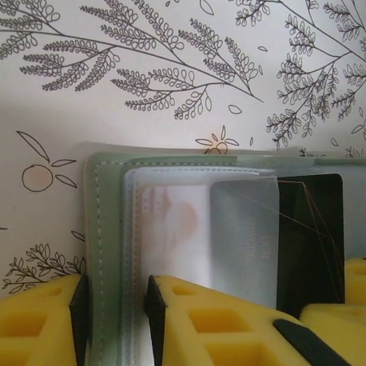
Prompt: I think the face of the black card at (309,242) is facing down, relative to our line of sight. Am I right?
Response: Yes

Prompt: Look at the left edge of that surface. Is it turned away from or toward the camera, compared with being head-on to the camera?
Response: Toward

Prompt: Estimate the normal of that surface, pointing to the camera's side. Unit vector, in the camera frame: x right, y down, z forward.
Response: x=0.14, y=0.10, z=-0.98

